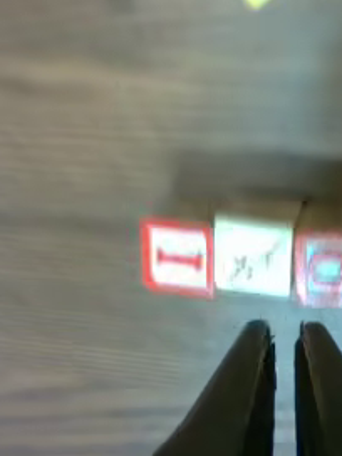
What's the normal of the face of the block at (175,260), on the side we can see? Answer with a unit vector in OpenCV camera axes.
[-0.37, 0.36, -0.86]
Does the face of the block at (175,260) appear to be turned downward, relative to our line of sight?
Yep
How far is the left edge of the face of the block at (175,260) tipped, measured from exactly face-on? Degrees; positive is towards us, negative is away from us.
-23
